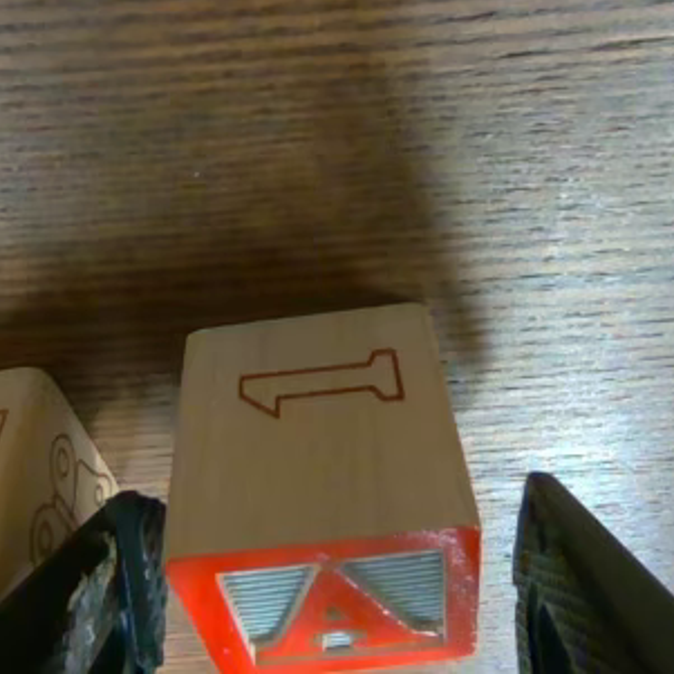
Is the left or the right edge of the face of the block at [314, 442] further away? the left edge
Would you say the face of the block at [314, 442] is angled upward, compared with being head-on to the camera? yes
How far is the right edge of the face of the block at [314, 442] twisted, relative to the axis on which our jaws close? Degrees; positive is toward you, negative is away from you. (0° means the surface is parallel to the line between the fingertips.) 8
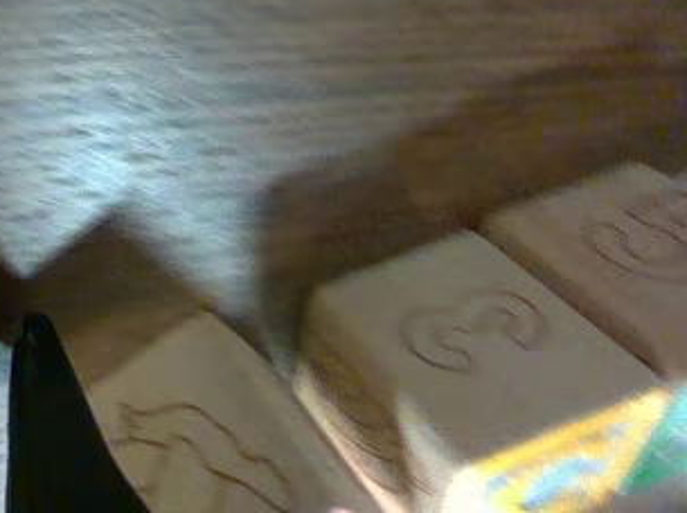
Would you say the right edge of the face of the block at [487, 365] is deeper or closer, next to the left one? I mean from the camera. deeper
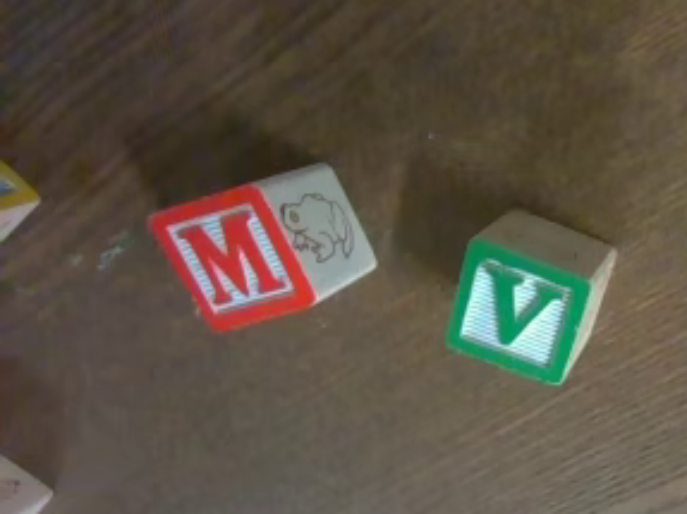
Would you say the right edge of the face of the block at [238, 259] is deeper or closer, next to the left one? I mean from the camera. closer
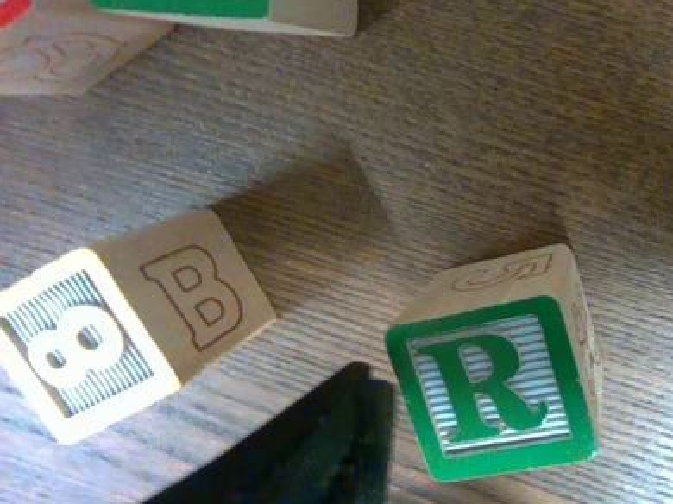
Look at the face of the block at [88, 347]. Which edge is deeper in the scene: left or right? the left edge
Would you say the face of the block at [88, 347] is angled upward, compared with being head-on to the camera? no
